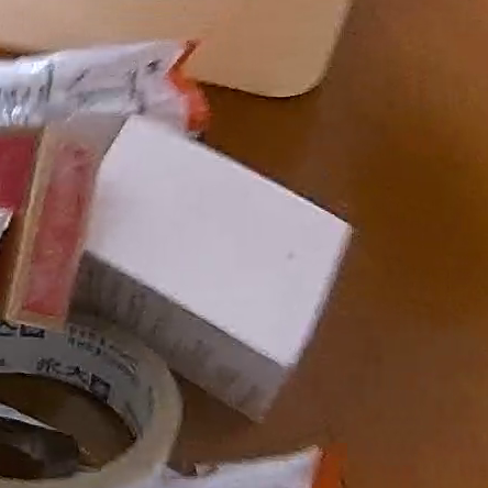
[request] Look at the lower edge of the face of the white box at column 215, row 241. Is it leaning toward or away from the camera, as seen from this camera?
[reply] Toward.
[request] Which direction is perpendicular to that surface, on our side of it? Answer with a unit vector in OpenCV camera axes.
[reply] x=0.21, y=-0.44, z=-0.87
